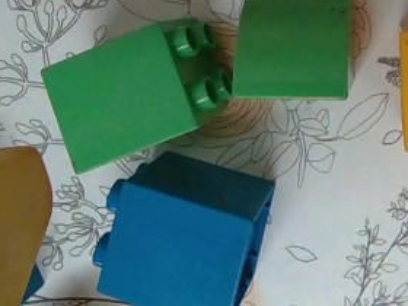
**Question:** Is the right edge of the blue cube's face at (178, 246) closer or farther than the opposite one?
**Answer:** Closer

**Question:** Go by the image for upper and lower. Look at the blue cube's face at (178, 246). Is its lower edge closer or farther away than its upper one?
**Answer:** Farther away

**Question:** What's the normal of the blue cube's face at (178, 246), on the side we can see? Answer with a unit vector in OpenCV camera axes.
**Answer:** x=-0.30, y=0.25, z=-0.92

